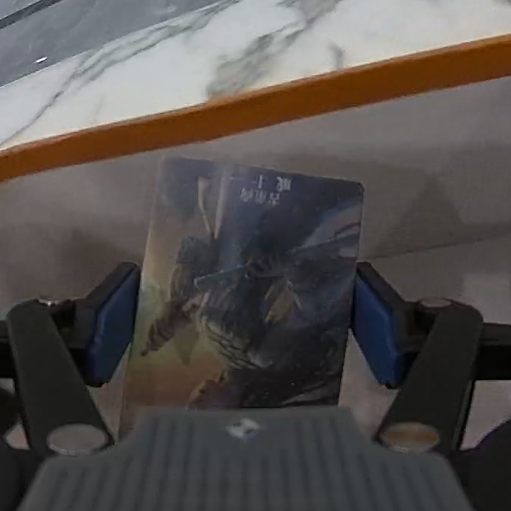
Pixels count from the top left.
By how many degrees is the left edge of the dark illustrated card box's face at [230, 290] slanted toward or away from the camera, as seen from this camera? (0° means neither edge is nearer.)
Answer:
away from the camera by 6°
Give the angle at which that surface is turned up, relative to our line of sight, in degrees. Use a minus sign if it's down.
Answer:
8
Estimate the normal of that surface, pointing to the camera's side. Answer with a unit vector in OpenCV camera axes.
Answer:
x=-0.07, y=-0.20, z=-0.98
